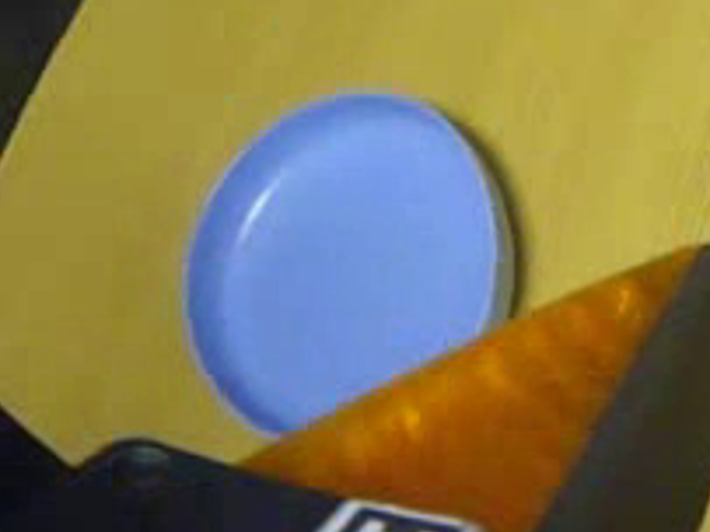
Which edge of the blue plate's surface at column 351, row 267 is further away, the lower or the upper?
upper
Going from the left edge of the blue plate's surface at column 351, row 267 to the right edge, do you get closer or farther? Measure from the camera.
closer
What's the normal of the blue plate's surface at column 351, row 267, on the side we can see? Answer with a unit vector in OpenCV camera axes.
x=-0.66, y=-0.29, z=-0.69
